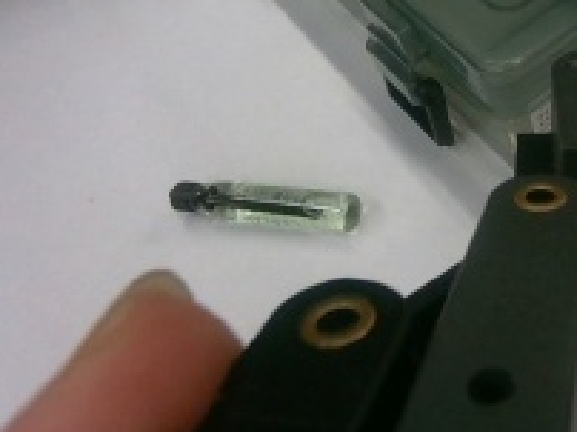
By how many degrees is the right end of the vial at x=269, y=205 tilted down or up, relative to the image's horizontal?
7 deg down.
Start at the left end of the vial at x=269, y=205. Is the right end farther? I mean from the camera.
Nope.
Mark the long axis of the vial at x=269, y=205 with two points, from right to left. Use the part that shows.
x=359, y=216 and x=169, y=194
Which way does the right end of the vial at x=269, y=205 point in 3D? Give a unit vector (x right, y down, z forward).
[0.84, 0.13, -0.53]
